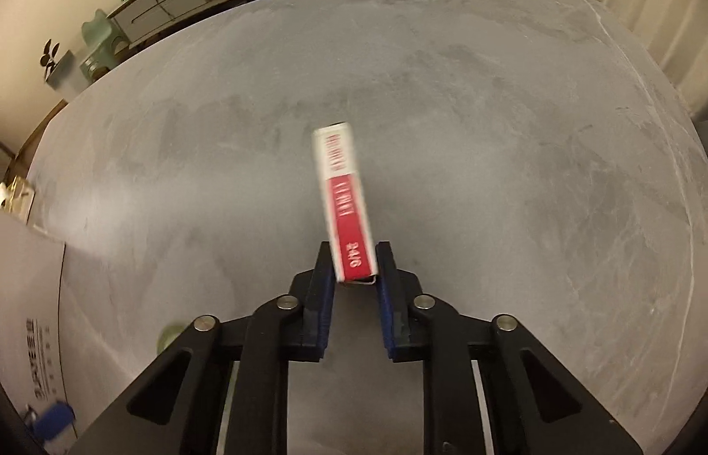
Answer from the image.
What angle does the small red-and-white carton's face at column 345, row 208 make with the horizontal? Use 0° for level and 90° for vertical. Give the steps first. Normal (right, down, forward): x=-0.12, y=-0.24, z=-0.96
Up: x=-0.14, y=-0.27, z=-0.95
Result: 3 degrees
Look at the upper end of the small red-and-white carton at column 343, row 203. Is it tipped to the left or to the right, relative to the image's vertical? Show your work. Ends: upper column 329, row 125; lower column 358, row 281
Result: left
